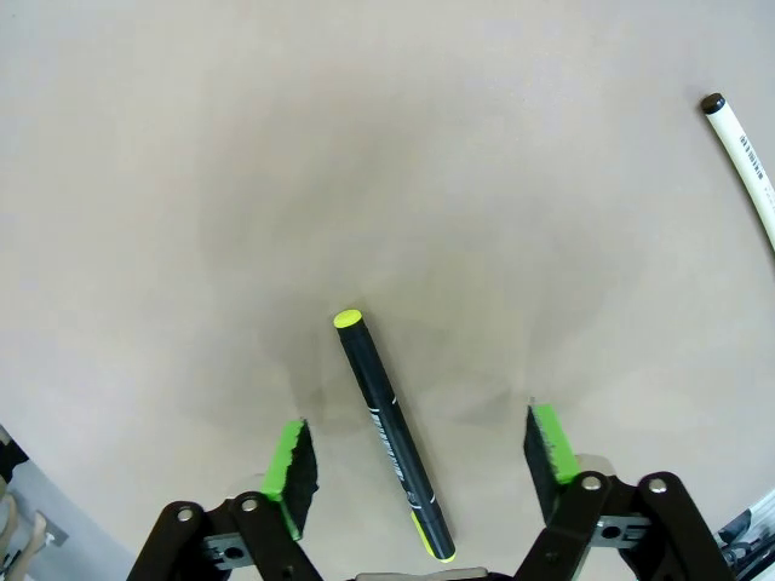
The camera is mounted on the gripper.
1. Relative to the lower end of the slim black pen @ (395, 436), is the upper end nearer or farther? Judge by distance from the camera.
nearer
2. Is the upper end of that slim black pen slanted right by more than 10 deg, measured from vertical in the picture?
no
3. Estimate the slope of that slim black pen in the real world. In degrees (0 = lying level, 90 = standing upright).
1 deg
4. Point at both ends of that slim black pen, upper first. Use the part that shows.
(345, 310) and (447, 562)
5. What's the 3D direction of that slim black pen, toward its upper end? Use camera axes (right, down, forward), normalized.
[-0.31, -0.90, -0.32]
